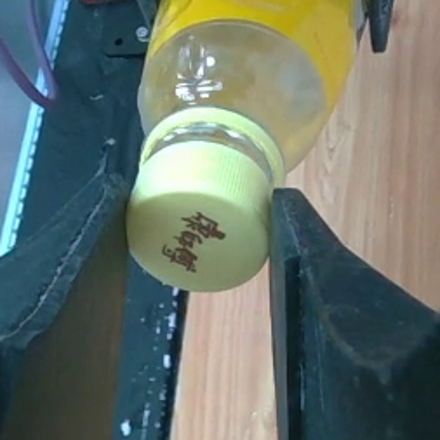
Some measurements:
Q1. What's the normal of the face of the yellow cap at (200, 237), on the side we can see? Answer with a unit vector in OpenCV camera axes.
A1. (-0.13, 0.62, -0.78)

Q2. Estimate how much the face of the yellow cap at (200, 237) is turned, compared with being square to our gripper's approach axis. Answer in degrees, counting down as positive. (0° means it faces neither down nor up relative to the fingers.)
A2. -20

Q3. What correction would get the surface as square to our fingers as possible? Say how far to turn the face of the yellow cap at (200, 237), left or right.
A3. Turn it 7 degrees right.

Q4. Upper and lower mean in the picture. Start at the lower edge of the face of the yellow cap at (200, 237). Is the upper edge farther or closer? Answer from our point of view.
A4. Closer.

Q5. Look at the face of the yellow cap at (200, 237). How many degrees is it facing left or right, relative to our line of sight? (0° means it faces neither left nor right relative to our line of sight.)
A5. 11 degrees left.

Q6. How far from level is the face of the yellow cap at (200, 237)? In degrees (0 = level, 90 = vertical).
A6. 56 degrees.

